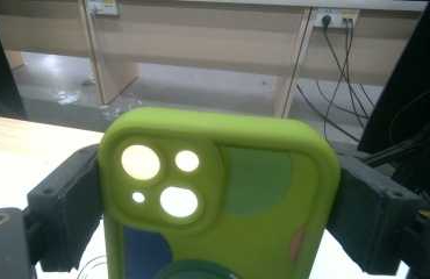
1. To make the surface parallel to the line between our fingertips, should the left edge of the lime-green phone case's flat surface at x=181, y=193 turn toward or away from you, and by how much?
turn it toward me by 6 degrees
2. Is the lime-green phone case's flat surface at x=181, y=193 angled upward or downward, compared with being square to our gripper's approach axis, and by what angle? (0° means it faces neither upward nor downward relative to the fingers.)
0 degrees
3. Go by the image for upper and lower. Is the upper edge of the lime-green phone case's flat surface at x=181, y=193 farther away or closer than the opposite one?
closer
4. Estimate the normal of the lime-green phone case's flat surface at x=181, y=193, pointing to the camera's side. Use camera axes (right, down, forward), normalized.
x=0.01, y=0.30, z=-0.95
